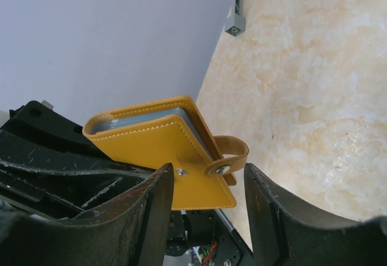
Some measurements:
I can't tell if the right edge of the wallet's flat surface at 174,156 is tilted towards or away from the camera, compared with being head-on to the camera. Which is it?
towards
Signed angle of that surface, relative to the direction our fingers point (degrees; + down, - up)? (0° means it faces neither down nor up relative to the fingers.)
-3
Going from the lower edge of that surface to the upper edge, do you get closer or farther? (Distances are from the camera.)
closer
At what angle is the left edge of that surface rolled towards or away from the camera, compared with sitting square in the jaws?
8 degrees away
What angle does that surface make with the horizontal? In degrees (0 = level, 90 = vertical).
67 degrees
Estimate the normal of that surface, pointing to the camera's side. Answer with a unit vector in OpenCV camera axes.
(-0.20, 0.72, -0.66)
